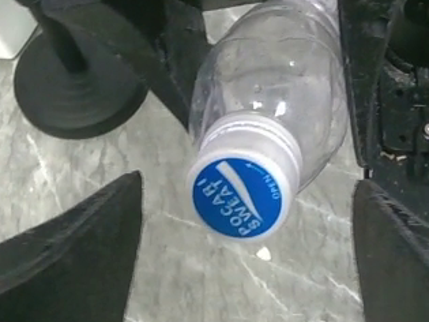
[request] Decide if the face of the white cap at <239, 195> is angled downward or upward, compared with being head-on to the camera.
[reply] down
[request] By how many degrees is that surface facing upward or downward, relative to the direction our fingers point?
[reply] 30° up
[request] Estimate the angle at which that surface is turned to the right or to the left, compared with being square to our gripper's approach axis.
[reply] 8° left
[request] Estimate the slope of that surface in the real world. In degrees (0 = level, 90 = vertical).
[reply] 47°
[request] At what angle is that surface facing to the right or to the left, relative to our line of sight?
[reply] 12° left
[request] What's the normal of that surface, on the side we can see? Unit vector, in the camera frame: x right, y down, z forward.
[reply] x=-0.23, y=0.41, z=-0.88
